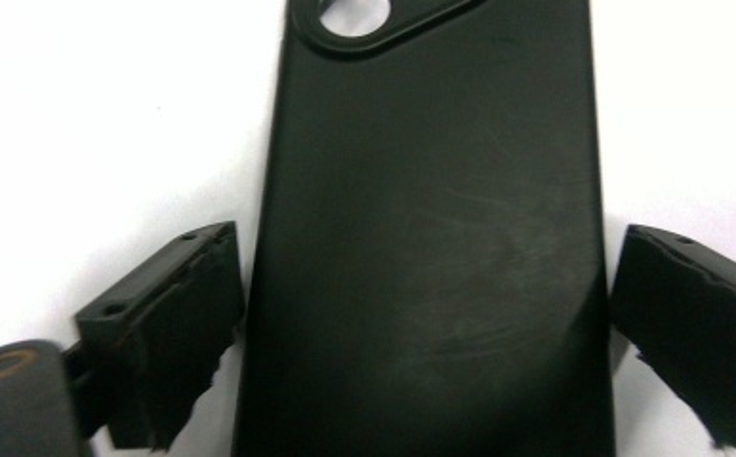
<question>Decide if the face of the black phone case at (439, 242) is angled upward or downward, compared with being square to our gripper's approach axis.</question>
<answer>Upward</answer>
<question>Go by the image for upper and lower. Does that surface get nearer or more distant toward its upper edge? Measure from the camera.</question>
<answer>More distant</answer>
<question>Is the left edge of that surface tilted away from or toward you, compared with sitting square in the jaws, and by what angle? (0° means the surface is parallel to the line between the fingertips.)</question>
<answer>0 deg</answer>
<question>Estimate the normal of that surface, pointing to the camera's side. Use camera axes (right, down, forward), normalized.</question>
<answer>x=-0.04, y=-0.18, z=-0.98</answer>
